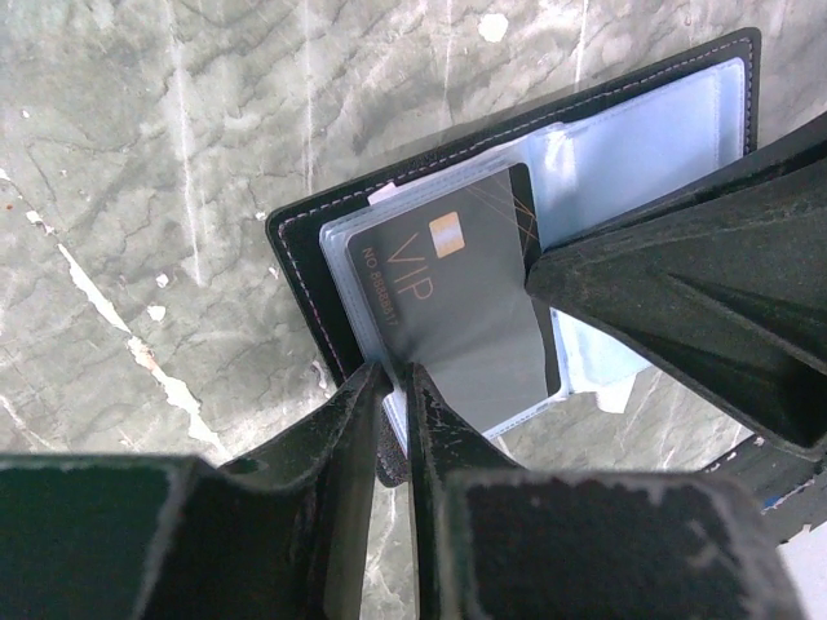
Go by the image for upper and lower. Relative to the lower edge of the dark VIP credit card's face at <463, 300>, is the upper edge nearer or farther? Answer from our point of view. nearer
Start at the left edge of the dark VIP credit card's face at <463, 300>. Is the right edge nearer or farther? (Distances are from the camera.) farther
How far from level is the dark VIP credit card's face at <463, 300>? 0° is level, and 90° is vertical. 1 degree
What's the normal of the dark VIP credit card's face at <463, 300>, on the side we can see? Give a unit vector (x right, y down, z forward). (0.35, 0.38, -0.85)
